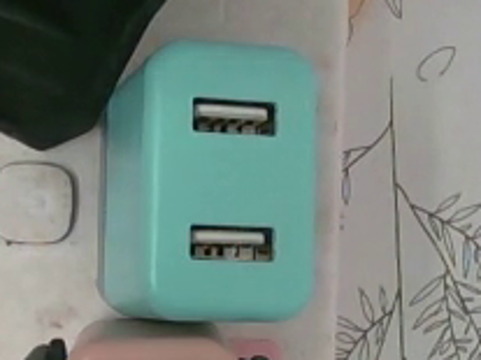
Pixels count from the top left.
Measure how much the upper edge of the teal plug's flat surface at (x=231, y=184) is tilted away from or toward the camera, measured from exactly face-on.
Away from the camera by 5°

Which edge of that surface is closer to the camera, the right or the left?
The left edge

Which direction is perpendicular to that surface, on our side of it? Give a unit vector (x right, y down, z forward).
x=0.23, y=-0.09, z=-0.97

